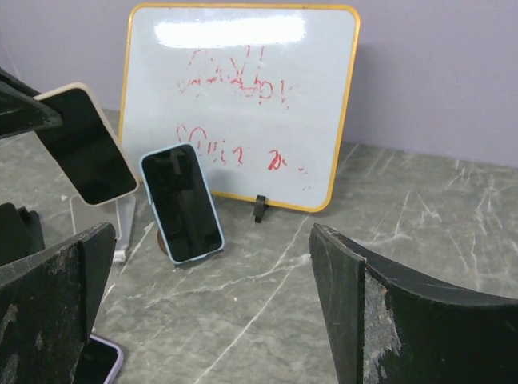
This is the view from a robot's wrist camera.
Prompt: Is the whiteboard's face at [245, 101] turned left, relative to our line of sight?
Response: yes

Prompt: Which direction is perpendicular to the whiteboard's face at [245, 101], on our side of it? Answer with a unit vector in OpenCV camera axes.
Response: [-0.21, 0.10, -0.97]

